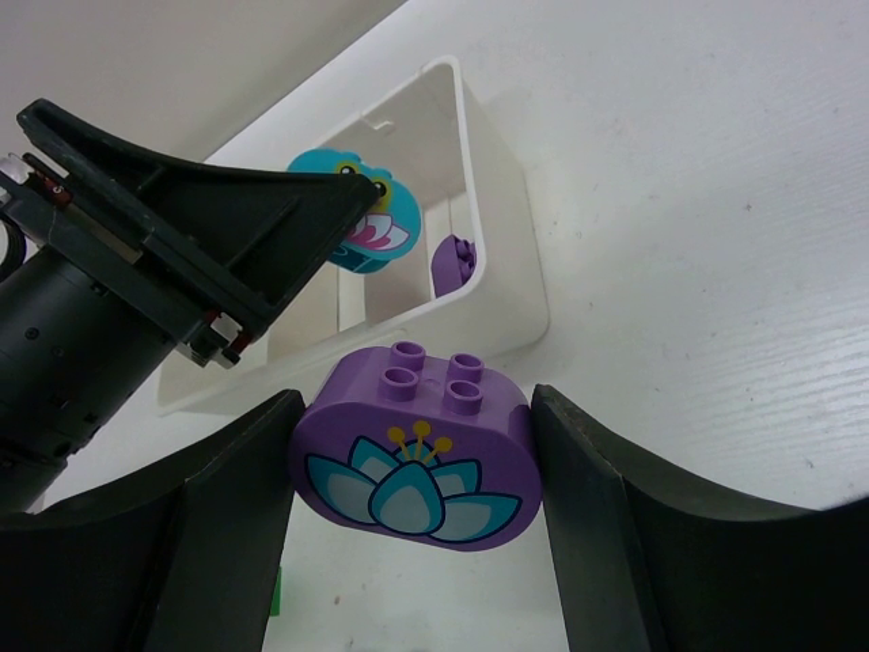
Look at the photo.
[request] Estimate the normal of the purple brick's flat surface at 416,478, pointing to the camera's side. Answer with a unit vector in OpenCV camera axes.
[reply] [-0.10, 0.47, -0.87]
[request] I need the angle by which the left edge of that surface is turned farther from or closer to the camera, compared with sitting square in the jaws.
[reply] 5° farther from the camera
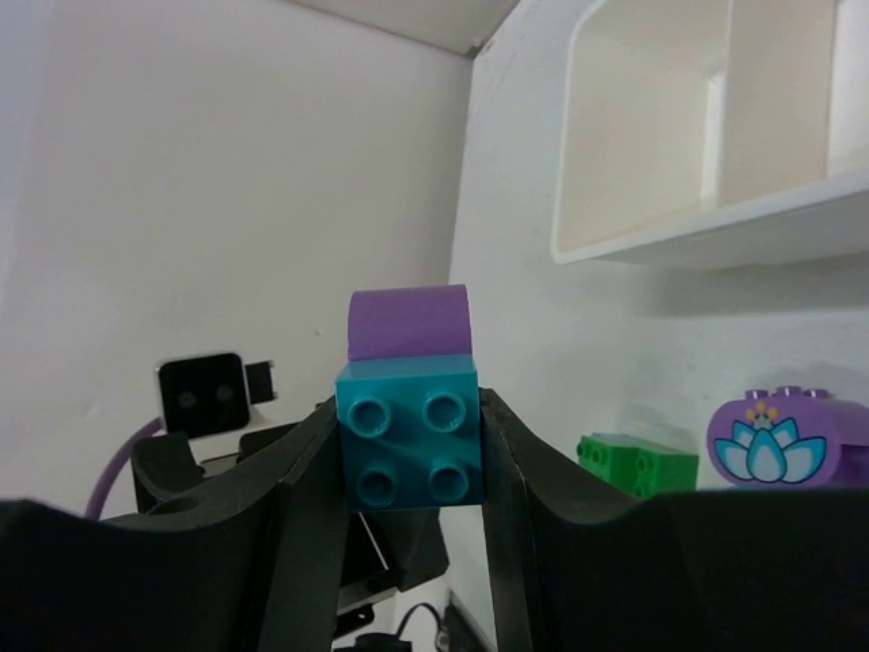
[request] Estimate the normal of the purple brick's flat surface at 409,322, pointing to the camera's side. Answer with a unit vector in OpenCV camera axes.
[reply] [0.03, -0.53, -0.85]
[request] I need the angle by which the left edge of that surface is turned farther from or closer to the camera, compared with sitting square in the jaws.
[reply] 3° closer to the camera
